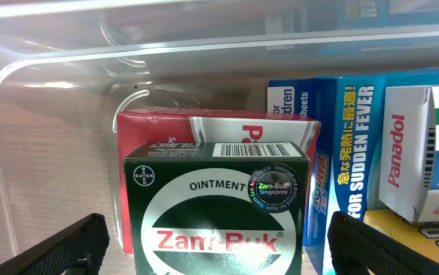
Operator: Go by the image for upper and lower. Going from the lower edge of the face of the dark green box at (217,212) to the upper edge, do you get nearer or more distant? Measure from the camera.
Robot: Nearer.
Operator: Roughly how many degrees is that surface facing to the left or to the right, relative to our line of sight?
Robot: To the left by 3°.
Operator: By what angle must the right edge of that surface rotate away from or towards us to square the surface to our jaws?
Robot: Turn it away from us by 4°.
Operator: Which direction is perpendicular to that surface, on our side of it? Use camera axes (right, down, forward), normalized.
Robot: (-0.03, 0.17, -0.98)
